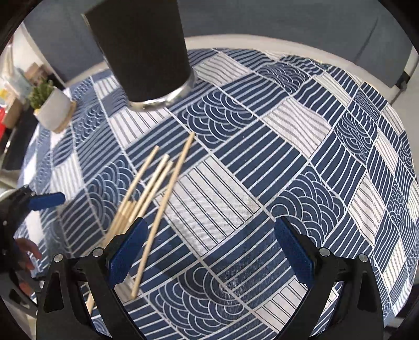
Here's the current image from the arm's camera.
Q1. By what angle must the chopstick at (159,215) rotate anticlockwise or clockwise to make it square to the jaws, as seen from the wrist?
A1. Turn it 22 deg anticlockwise.

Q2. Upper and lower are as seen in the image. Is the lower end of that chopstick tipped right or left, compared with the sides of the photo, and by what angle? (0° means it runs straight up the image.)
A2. 20 deg left.

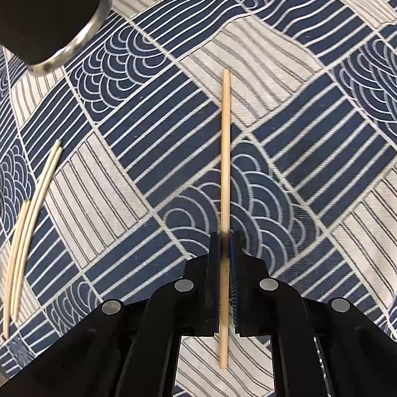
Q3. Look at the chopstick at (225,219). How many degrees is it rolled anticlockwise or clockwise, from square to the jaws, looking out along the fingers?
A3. 0 deg.

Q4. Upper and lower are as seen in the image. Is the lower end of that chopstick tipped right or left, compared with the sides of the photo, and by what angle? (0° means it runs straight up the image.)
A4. 0 deg.

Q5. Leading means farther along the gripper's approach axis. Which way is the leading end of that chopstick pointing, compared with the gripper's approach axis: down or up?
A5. Up.

